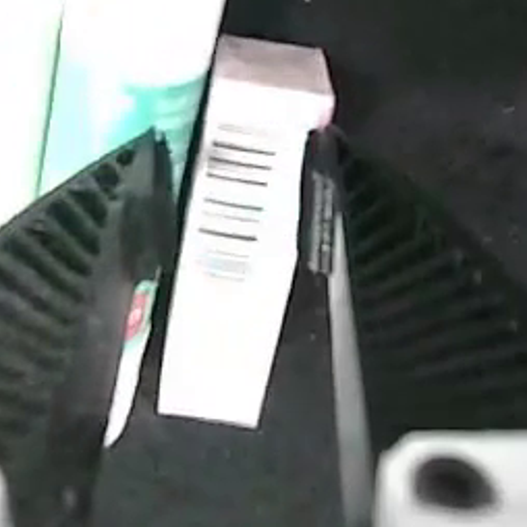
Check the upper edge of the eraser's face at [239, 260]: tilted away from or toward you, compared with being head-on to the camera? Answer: toward
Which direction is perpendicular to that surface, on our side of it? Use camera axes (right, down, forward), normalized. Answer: [-0.05, 0.65, -0.76]
